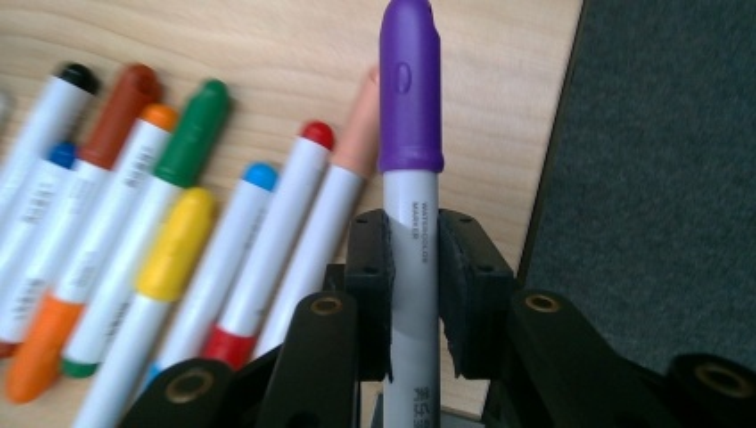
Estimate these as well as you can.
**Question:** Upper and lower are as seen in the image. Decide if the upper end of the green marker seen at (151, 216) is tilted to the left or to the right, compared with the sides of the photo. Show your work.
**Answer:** Ends: upper (221, 82); lower (67, 375)
Result: right

